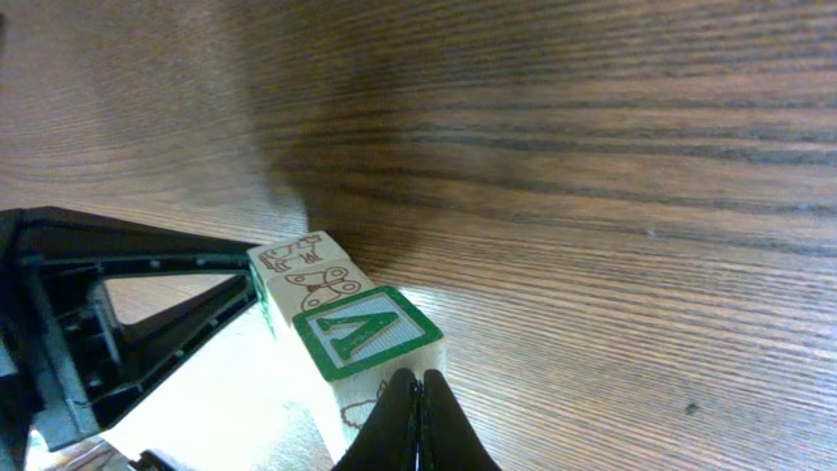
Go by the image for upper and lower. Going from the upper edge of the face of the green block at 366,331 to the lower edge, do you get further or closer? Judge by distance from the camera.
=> Closer.
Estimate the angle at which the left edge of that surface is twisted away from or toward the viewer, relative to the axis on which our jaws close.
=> Away by 5°.
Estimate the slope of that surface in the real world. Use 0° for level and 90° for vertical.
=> 88°.
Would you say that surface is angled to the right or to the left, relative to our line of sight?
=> Left.
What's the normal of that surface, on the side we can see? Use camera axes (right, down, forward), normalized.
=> (-0.09, -0.90, -0.42)
